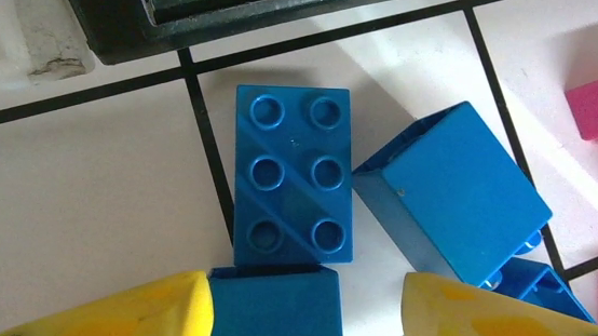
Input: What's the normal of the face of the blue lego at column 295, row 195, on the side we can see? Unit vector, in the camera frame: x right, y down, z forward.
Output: (0.17, -0.08, -0.98)
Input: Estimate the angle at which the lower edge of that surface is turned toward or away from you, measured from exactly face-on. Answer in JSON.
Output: {"direction": "toward", "degrees": 1}
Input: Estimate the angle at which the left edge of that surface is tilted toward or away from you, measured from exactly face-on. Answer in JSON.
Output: {"direction": "toward", "degrees": 9}
